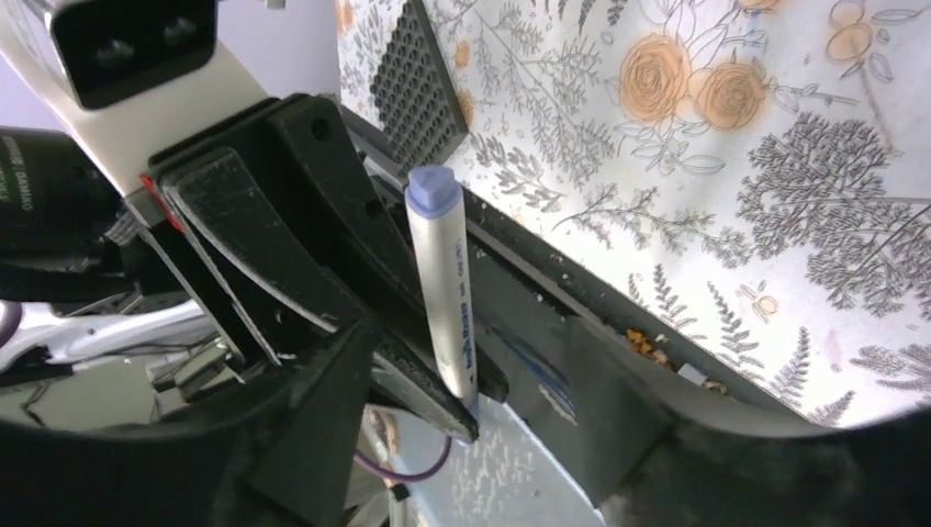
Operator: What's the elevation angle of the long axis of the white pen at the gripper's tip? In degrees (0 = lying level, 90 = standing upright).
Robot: 13 degrees.
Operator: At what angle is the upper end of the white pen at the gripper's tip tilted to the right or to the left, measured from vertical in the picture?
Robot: 7 degrees left.
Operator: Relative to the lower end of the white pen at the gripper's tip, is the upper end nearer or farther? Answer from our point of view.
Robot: Nearer.
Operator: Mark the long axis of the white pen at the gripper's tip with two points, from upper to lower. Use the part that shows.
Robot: [431, 165] and [461, 416]
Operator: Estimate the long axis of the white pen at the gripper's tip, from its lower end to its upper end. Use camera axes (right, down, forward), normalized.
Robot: [-0.05, -0.71, -0.70]
